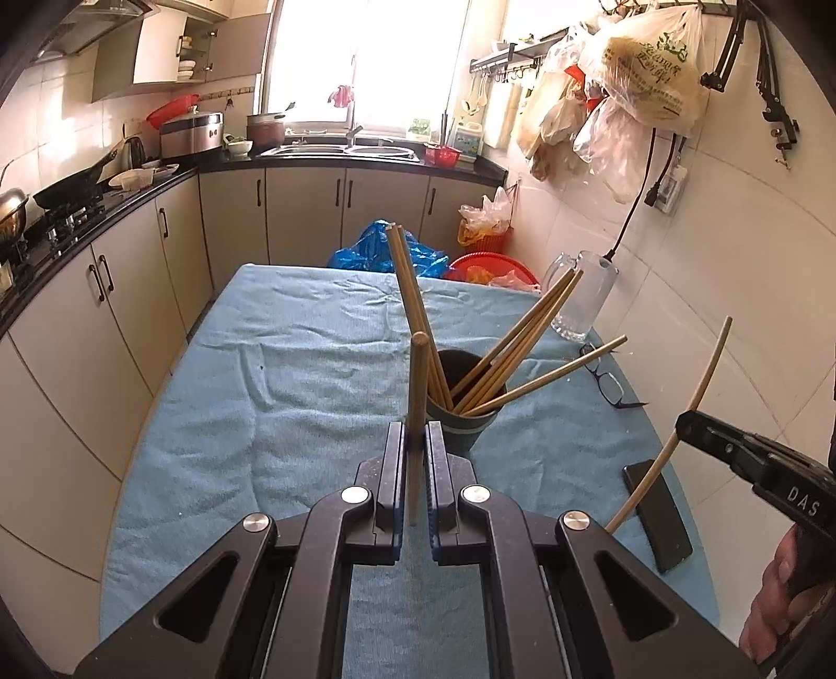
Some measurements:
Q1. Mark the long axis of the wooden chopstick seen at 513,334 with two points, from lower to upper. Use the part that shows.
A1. 450,395 and 573,271

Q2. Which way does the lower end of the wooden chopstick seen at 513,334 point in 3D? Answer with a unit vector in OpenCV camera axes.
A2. x=-0.66, y=0.70, z=0.27

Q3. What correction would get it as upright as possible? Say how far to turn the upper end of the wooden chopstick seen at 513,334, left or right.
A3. Turn it left by 23°

